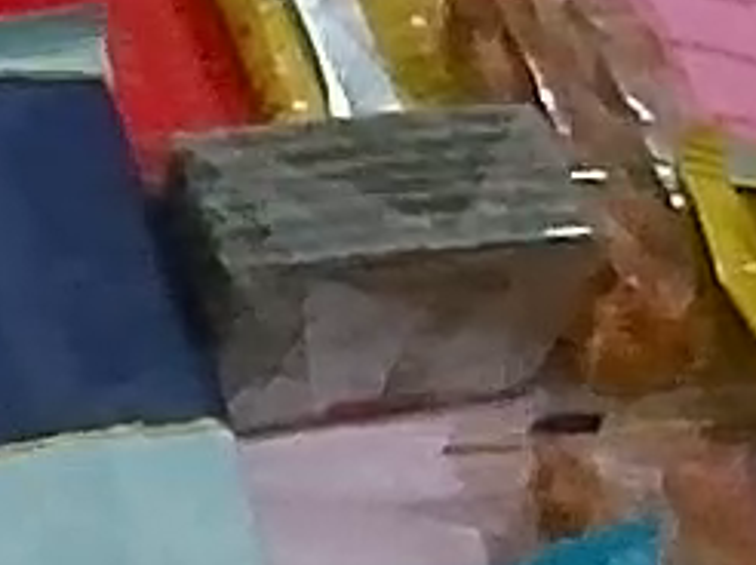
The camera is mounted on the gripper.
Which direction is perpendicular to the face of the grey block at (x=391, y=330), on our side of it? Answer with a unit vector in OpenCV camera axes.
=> [0.39, 0.67, -0.63]
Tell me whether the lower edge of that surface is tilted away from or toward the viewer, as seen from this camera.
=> Away from the viewer
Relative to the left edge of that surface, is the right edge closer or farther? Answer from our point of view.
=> Farther
